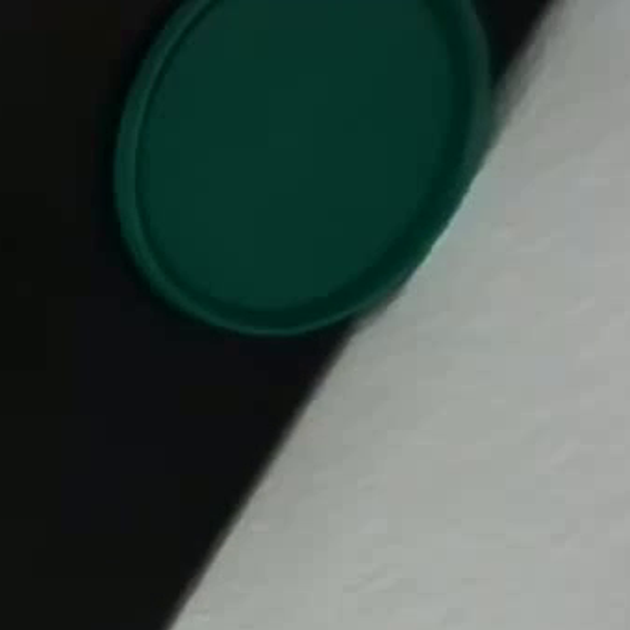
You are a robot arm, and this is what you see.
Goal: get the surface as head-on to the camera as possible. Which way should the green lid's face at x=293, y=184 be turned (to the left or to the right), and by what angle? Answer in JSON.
{"turn": "left", "degrees": 33}
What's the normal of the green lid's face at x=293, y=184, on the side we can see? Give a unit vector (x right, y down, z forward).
x=0.56, y=0.19, z=-0.81
